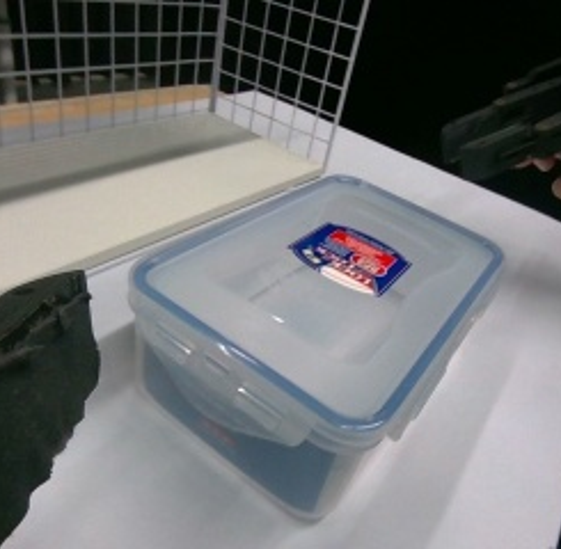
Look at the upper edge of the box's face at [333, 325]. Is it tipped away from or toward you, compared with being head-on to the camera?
away
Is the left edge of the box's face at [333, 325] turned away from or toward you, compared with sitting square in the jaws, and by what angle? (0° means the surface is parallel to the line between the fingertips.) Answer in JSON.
{"direction": "toward", "degrees": 12}
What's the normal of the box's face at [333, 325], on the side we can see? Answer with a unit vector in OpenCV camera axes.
x=0.19, y=-0.78, z=-0.59
